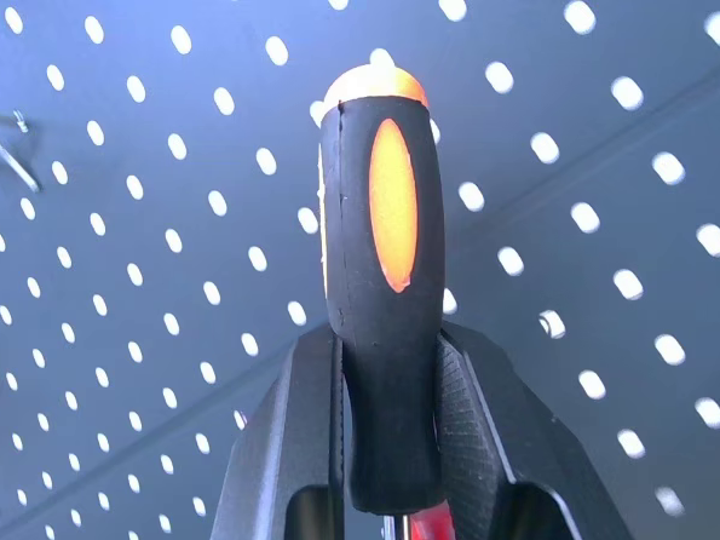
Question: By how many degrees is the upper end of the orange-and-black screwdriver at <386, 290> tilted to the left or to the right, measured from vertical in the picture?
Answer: To the left by 2°

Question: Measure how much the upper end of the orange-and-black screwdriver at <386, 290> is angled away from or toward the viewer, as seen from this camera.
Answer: Toward the viewer by 3°

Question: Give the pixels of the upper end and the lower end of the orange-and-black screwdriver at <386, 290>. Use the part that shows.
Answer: <376, 65> and <394, 515>

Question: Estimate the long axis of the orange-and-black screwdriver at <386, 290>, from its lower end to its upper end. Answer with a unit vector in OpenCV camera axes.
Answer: (-0.04, -1.00, 0.00)

